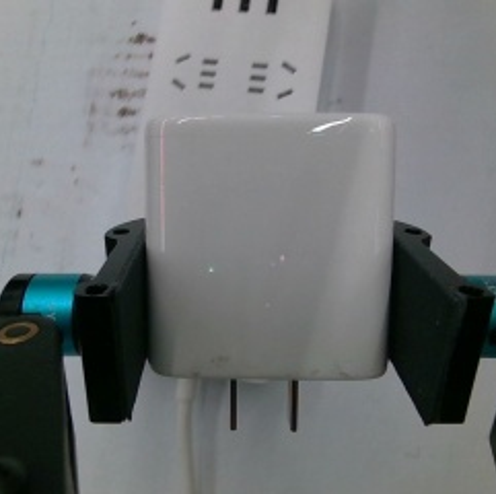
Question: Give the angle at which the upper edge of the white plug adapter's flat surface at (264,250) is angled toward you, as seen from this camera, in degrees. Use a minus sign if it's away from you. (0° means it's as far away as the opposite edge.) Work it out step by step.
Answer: Normal (right, down, forward): (0.02, 0.11, -0.99)
Result: 7

